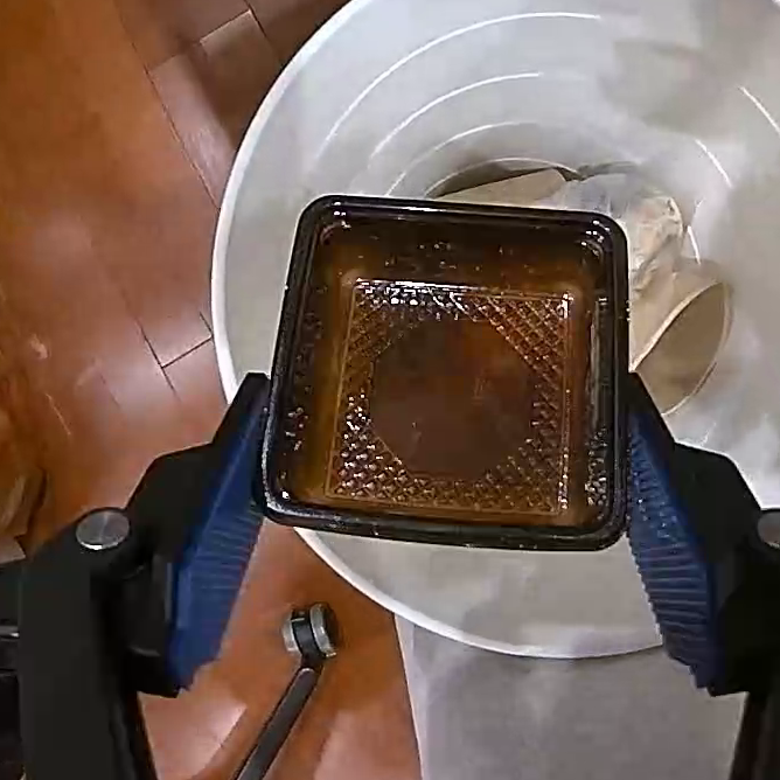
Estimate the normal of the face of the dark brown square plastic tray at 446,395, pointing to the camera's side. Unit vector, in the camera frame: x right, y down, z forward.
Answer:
[-0.03, -0.29, -0.96]
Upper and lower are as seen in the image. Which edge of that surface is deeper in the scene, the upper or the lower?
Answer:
Upper
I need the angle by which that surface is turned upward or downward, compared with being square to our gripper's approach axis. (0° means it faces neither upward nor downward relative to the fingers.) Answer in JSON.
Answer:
{"direction": "up", "degrees": 45}
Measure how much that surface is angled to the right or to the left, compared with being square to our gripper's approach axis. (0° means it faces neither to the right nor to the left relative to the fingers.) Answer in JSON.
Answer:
{"direction": "right", "degrees": 1}
